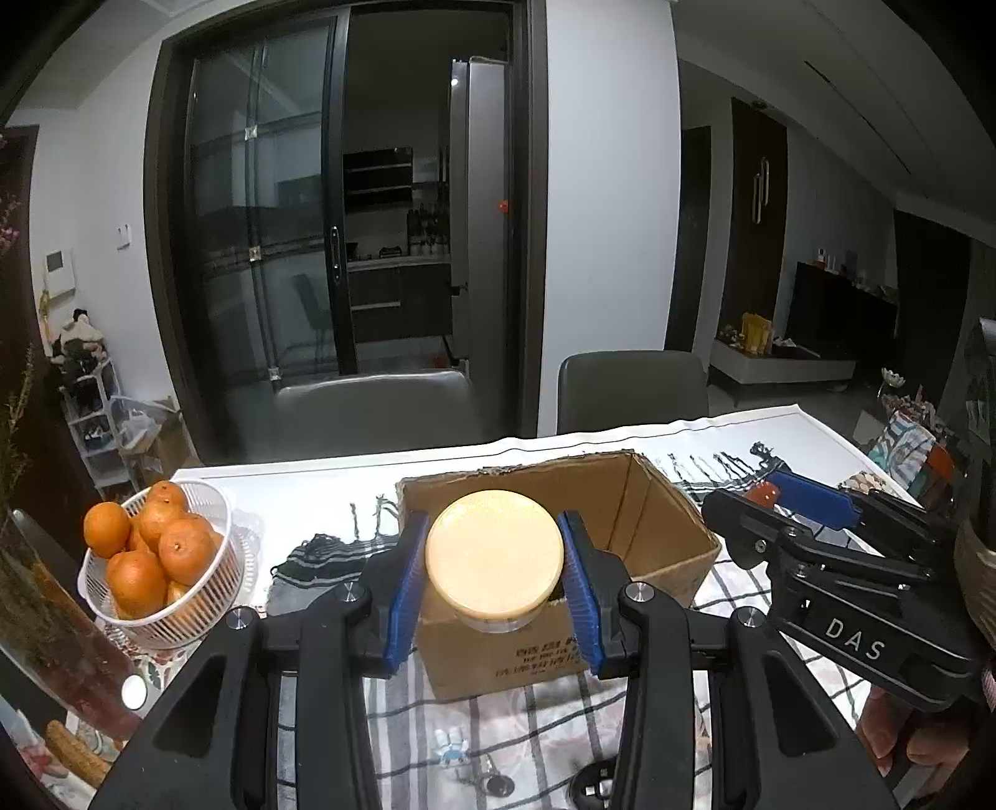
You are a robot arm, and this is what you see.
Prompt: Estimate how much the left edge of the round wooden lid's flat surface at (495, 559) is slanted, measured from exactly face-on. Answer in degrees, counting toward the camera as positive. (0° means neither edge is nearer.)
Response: -2

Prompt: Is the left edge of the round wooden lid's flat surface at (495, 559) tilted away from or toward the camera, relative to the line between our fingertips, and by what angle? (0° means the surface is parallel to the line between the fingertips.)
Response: away from the camera by 3°

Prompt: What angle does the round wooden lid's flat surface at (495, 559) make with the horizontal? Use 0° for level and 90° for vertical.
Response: 28°

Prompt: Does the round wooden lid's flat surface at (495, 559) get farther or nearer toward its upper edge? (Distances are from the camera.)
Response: farther

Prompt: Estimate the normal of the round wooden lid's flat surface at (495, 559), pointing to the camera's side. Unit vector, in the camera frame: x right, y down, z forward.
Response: x=-0.03, y=-0.57, z=-0.82

